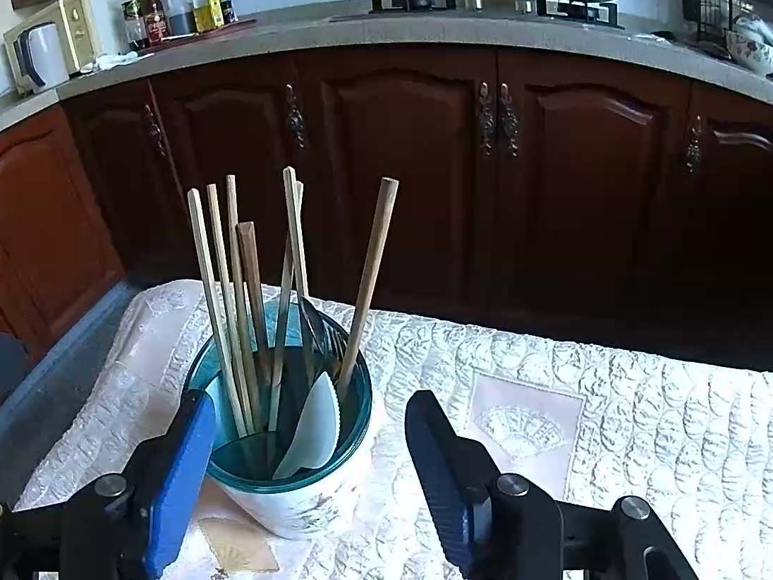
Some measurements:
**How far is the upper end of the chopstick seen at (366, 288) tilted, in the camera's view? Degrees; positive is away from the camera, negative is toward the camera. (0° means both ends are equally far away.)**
-23

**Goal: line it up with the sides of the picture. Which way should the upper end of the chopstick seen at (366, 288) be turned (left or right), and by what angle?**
Turn it left by 13 degrees.

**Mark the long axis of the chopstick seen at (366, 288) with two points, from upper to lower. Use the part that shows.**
(390, 178) and (339, 398)

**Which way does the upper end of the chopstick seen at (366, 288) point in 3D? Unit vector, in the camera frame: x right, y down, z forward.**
[0.23, -0.90, -0.36]

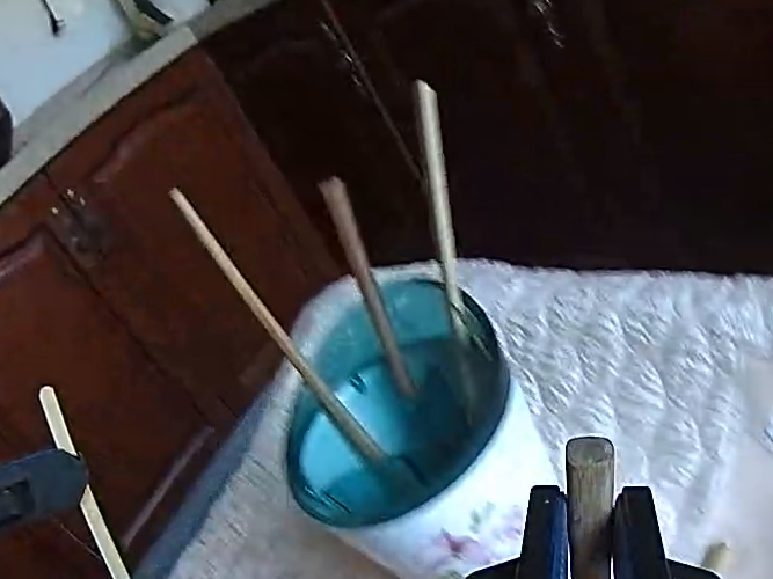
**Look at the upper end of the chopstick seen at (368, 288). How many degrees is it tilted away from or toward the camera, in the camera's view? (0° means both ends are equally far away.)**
Toward the camera by 8 degrees.

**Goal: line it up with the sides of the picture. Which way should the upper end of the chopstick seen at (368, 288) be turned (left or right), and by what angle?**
Turn it right by 20 degrees.

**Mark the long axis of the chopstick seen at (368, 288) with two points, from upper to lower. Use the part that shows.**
(330, 178) and (409, 397)

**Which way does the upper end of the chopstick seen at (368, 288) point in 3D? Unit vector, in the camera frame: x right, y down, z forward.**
[-0.34, -0.93, -0.14]

